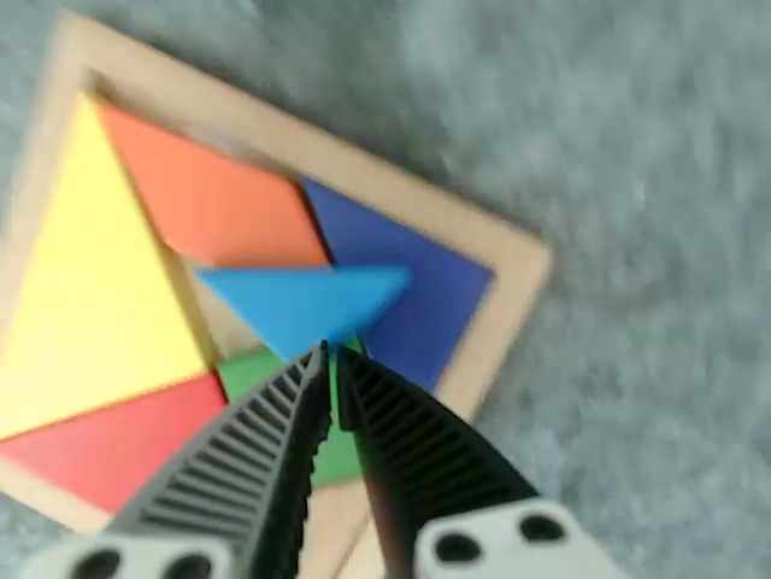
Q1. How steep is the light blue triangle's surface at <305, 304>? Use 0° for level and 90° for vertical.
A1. 3 degrees

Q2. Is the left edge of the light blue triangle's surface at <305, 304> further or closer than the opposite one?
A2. further

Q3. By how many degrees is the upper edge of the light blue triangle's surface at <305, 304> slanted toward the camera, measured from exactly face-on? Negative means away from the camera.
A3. 8

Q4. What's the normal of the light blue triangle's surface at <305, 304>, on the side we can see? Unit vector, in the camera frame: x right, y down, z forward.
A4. x=-0.10, y=0.11, z=-0.99

